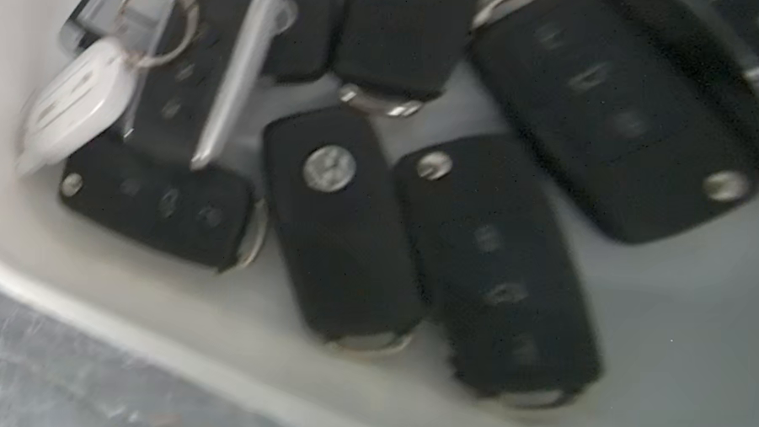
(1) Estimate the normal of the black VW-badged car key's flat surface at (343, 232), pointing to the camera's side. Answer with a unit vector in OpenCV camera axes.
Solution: x=0.16, y=-0.06, z=-0.98
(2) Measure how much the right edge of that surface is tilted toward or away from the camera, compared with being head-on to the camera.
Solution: 7° away.
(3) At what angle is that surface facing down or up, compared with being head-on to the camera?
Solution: 2° up.
